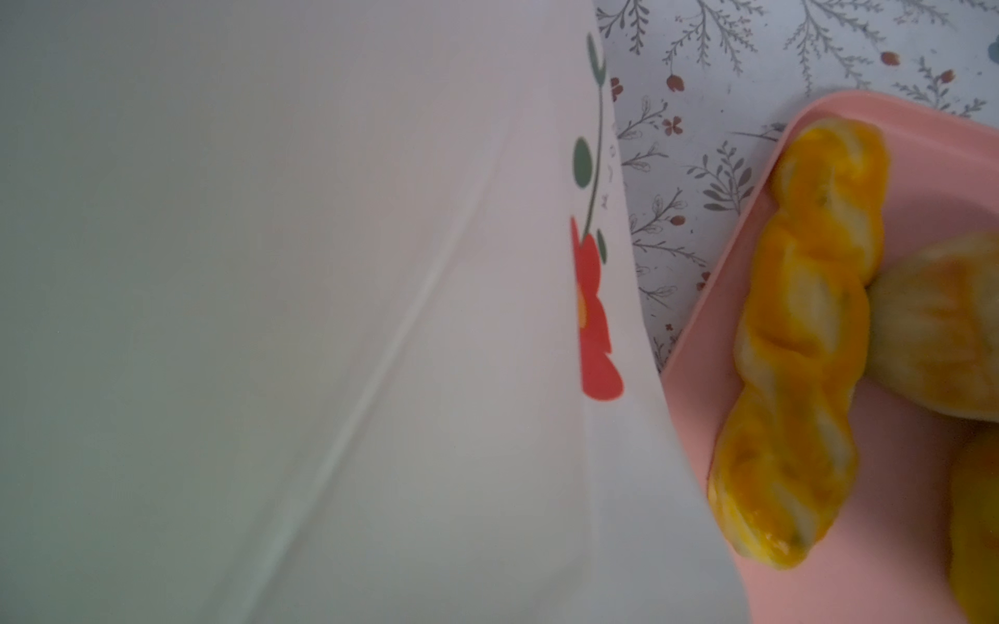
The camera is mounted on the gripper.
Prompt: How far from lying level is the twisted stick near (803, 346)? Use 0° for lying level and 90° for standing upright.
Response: 1°

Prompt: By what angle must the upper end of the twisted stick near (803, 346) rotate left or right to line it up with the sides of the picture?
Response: turn it 9° left

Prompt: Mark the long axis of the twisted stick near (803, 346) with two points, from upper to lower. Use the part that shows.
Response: (837, 118) and (768, 569)

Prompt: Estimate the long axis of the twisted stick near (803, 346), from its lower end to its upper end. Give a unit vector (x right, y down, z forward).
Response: (0.24, -0.97, 0.07)

